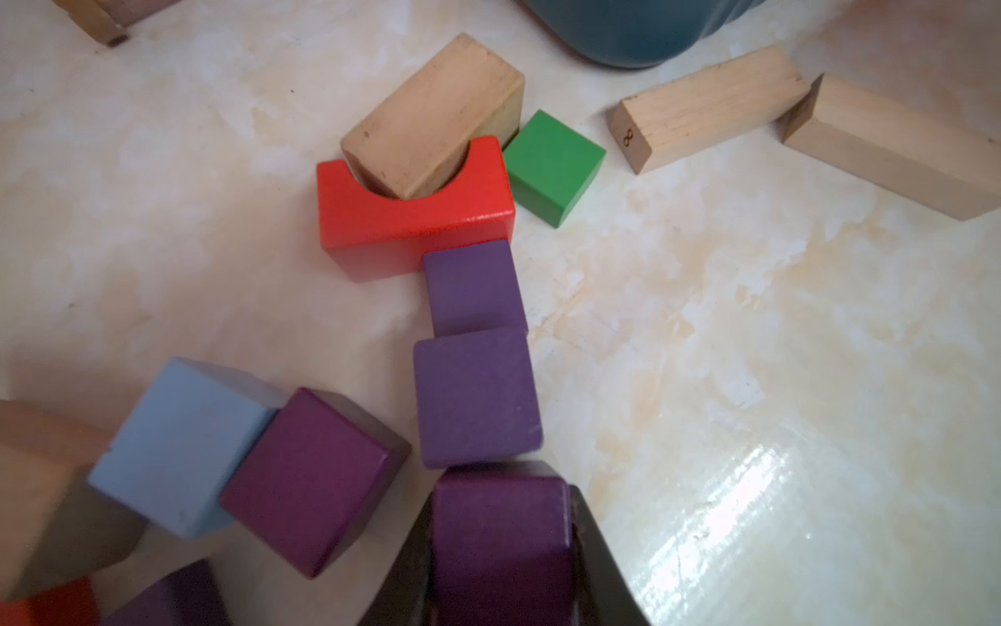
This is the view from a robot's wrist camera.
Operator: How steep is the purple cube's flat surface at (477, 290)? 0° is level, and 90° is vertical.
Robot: 4 deg.
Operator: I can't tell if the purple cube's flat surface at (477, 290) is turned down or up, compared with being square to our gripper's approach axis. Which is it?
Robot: Up.
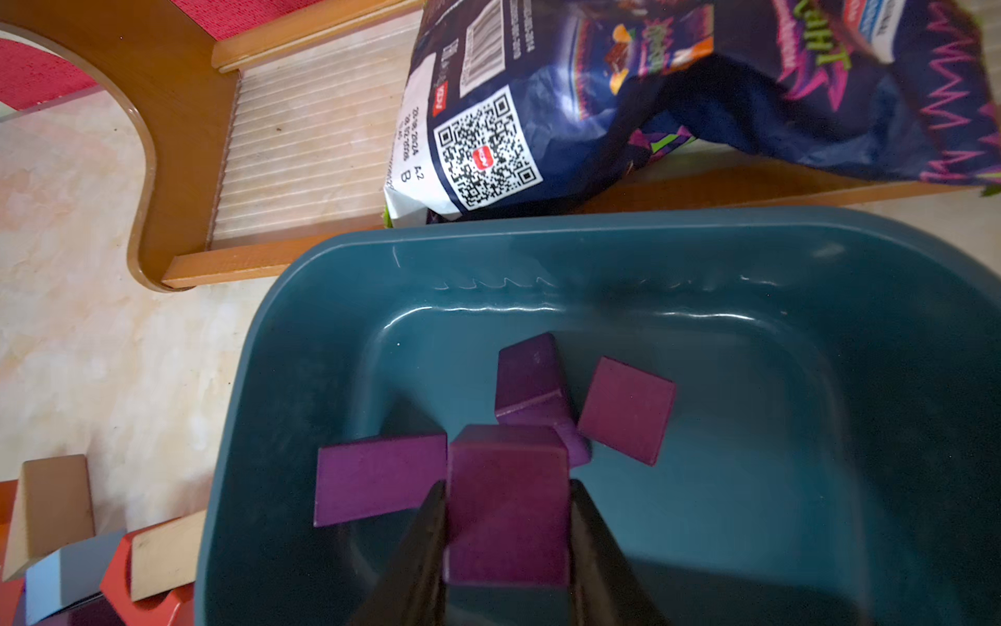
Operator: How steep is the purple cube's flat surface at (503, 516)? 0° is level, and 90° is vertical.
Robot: 15 deg.
